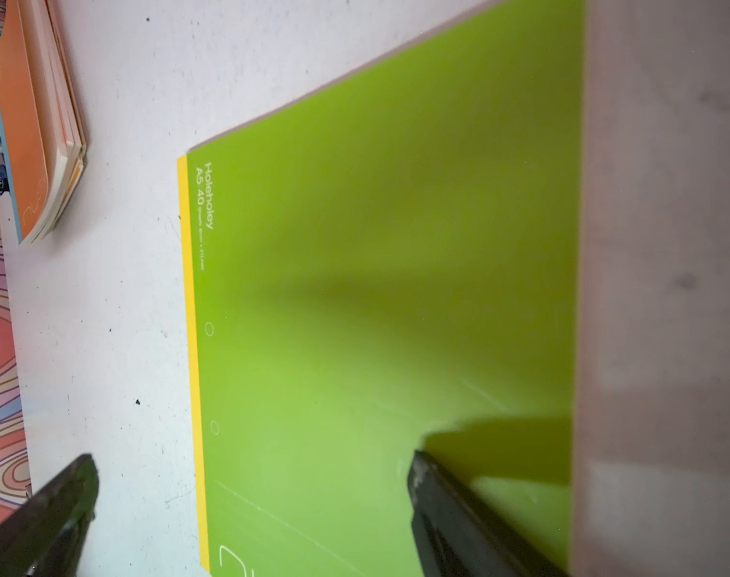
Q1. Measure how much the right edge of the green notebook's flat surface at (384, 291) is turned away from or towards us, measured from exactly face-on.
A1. 22 deg towards us

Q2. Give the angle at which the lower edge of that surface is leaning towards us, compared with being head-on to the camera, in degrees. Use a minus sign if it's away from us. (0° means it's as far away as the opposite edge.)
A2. -7

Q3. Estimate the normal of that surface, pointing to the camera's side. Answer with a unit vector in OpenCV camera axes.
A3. (-0.42, 0.10, -0.90)

